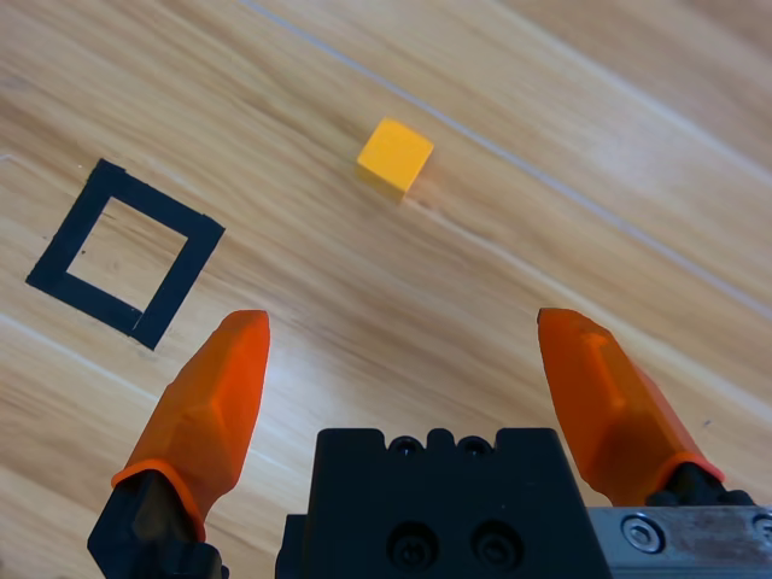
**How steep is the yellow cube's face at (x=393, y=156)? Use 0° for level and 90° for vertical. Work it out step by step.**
Normal (right, down, forward): (0.09, -0.05, -0.99)
Up: (0.08, -0.04, -1.00)
Result: 1°.

